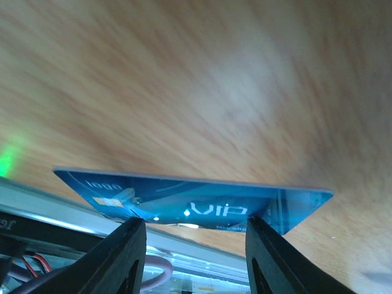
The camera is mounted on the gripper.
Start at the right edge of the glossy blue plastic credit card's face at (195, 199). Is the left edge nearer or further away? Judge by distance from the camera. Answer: further away
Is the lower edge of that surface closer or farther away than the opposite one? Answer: farther away
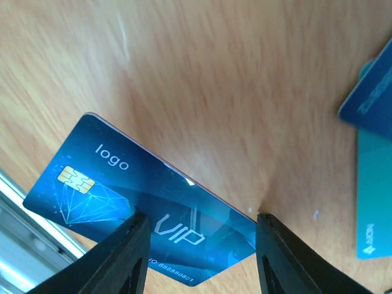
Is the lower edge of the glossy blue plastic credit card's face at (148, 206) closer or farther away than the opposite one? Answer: farther away
